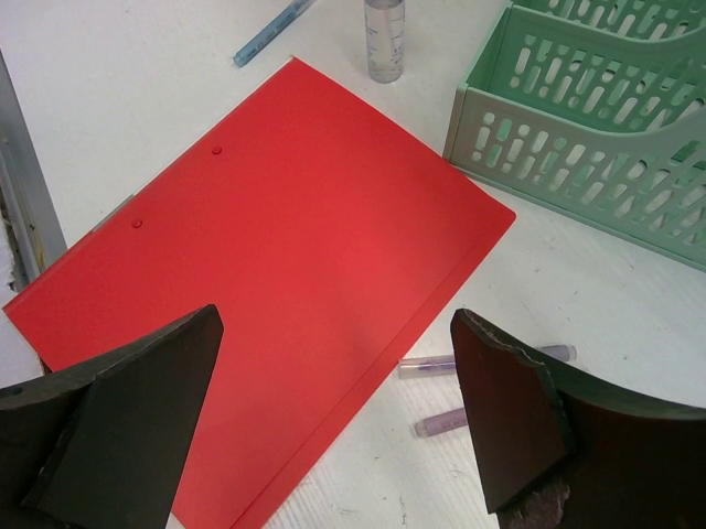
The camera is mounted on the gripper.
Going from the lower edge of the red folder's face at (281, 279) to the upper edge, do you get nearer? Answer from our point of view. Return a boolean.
false
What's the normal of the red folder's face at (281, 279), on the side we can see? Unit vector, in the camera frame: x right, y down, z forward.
[-0.03, -0.33, -0.94]
